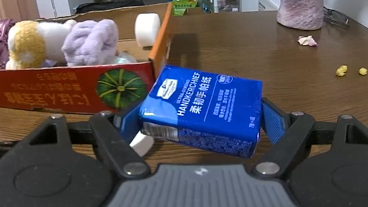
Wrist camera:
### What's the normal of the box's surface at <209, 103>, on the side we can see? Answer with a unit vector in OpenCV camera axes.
[-0.02, -0.68, -0.73]

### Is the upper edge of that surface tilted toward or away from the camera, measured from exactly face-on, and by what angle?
43 deg away

